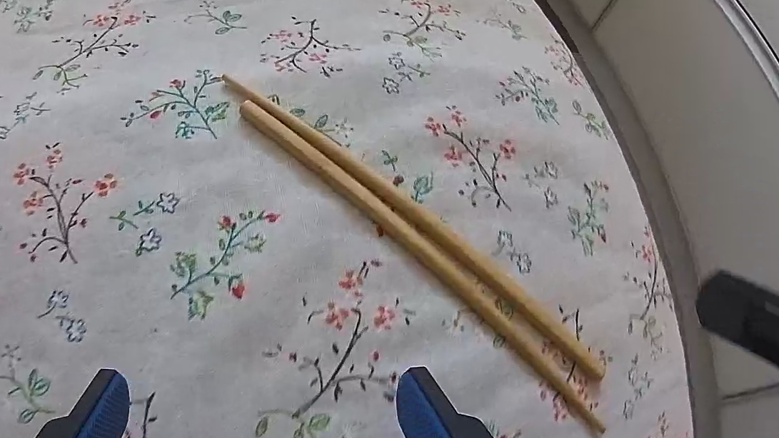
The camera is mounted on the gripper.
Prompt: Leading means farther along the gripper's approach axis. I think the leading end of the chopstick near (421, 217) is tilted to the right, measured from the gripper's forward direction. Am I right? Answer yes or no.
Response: no

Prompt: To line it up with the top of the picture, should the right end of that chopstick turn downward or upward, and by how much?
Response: turn it up by 38°

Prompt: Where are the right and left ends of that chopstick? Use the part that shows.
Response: (602, 378) and (222, 77)

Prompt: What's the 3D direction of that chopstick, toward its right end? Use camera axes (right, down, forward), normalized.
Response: [0.80, 0.60, 0.01]

